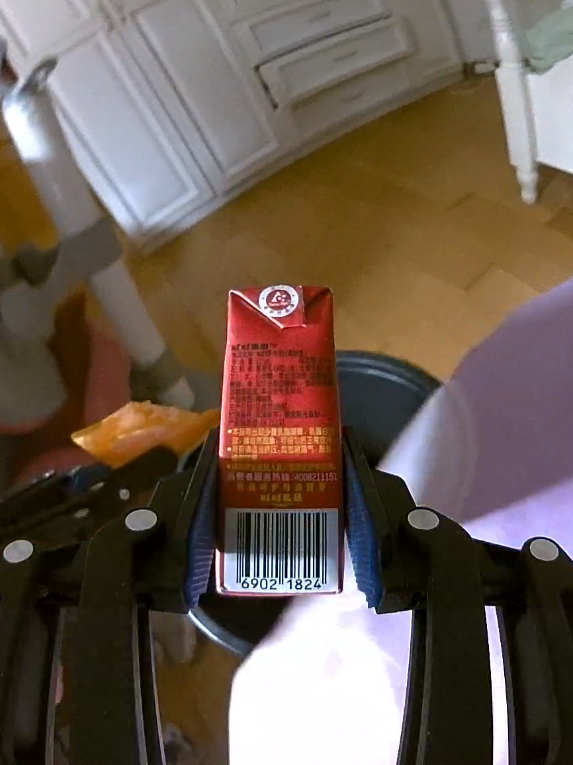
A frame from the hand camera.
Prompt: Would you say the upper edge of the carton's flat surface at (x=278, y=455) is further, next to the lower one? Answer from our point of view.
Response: Yes

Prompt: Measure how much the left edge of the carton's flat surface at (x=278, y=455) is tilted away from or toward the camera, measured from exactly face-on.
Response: 1 degree away

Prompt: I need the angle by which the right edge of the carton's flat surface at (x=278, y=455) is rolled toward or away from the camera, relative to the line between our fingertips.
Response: 2 degrees toward

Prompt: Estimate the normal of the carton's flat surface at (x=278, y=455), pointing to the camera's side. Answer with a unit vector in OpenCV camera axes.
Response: [0.00, -0.33, -0.94]

